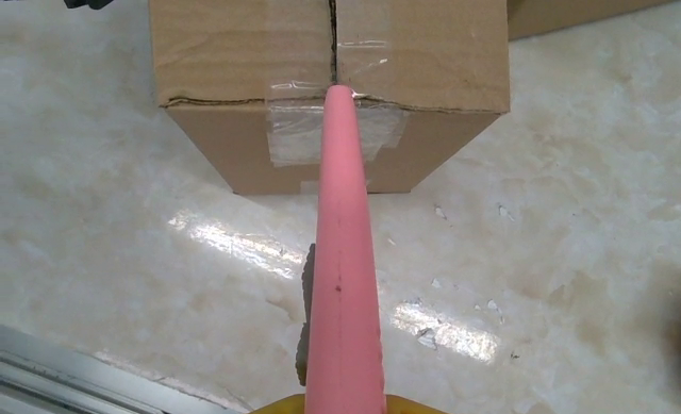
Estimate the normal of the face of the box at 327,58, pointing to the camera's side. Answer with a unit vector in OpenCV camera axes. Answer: [0.07, -0.17, -0.98]
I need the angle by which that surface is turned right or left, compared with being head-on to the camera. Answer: right by 3 degrees
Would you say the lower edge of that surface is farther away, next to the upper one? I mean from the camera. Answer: no
